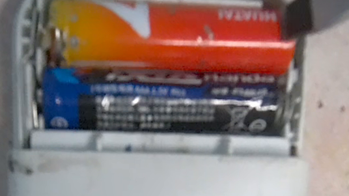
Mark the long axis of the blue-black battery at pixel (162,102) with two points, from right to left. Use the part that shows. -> (286,105) and (39,100)
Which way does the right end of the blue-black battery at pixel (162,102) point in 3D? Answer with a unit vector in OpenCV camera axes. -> (0.99, 0.03, 0.16)
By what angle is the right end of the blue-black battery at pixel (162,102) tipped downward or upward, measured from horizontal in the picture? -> 1 degree down
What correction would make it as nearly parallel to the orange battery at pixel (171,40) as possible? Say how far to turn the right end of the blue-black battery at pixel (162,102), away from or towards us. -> turn it 1 degree towards us
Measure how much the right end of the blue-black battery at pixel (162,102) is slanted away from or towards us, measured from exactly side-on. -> 9 degrees away
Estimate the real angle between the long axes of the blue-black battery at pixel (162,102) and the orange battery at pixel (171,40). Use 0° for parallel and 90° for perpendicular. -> 1 degree
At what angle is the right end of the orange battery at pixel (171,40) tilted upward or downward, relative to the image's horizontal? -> 1 degree down
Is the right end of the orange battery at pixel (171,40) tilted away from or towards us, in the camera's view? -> away
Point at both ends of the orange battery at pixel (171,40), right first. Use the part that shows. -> (295,43) and (49,38)
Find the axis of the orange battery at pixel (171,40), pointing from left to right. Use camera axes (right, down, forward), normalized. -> (0.99, 0.02, 0.15)
